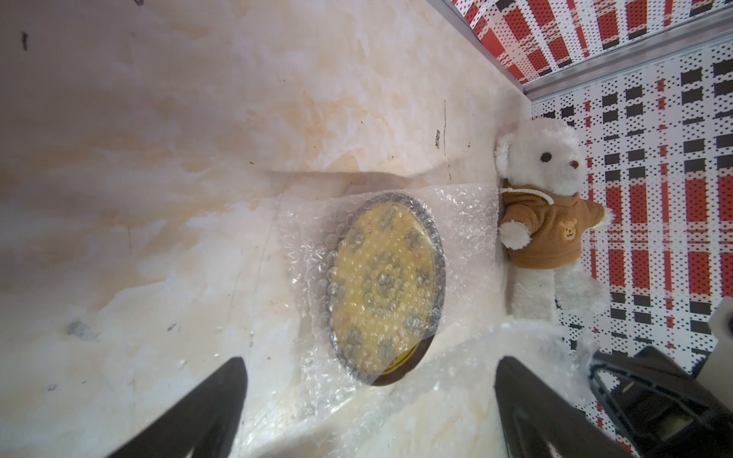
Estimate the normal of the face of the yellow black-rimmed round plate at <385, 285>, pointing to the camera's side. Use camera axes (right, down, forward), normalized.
[0.66, -0.04, -0.75]
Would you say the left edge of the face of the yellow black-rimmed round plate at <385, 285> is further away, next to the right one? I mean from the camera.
no
